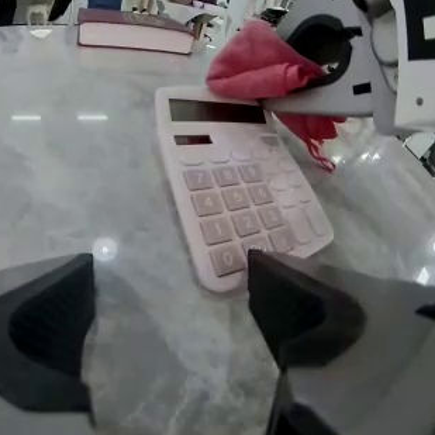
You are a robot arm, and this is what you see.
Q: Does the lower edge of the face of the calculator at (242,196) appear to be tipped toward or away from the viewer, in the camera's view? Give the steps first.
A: Normal (right, down, forward): [0.41, -0.35, -0.84]
Result: toward
